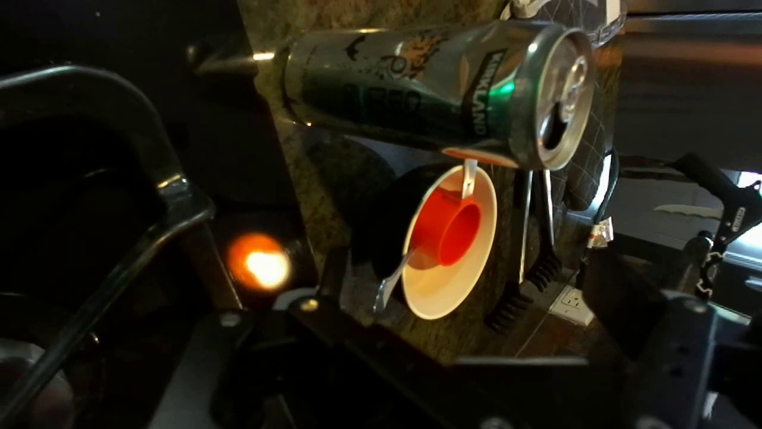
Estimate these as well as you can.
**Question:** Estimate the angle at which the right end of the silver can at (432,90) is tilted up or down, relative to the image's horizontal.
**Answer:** down by 6 degrees

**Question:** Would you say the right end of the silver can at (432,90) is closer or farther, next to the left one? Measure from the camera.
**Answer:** closer

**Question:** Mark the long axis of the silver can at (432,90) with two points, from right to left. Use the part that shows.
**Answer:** (590,106) and (282,74)

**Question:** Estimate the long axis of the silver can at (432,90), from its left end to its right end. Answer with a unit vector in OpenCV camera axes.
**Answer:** [0.74, 0.26, -0.62]

